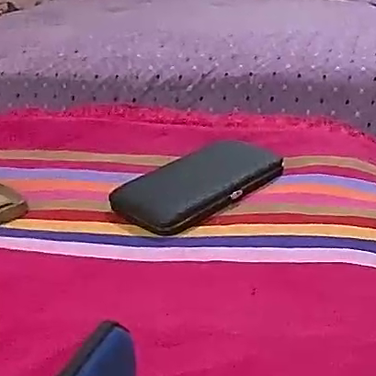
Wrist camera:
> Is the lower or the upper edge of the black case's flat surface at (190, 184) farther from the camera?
upper
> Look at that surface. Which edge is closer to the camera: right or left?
right
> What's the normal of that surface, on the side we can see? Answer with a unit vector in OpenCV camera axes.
[-0.07, -0.87, -0.49]
